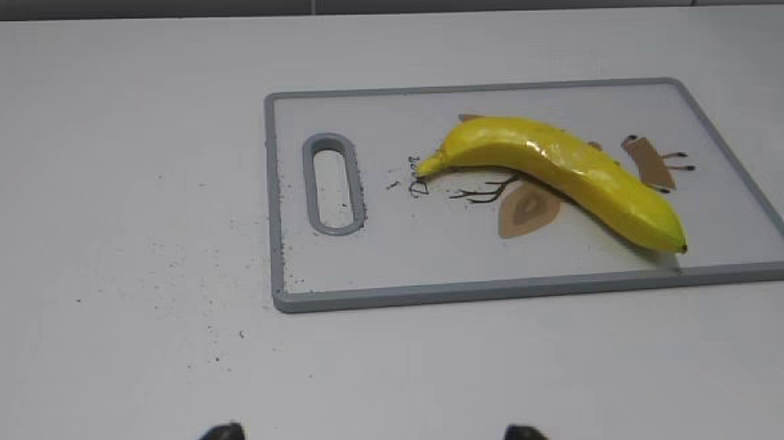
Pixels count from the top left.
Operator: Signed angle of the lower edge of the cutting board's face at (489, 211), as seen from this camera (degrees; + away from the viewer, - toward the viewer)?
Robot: -47
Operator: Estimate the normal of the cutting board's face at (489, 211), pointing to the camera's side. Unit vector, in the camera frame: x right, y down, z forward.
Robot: (0.04, -0.72, -0.69)
